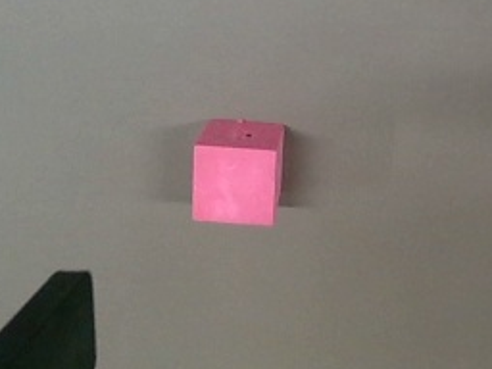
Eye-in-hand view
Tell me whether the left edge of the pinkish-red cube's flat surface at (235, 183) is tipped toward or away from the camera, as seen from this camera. away
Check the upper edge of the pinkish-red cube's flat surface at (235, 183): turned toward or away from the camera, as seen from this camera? toward
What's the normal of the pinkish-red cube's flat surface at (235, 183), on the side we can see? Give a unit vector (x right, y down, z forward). [-0.15, 0.40, -0.90]
